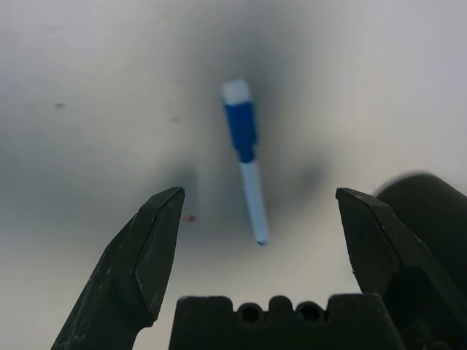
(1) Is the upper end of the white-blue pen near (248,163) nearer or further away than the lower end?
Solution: Nearer
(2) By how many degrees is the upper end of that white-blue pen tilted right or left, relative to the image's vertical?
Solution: Left by 10 deg
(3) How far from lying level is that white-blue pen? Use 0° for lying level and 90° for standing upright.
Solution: 2 deg
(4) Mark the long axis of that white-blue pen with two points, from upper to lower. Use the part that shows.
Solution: (234,80) and (261,244)
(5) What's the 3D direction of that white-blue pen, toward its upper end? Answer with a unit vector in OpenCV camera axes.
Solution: [-0.16, -0.73, -0.66]
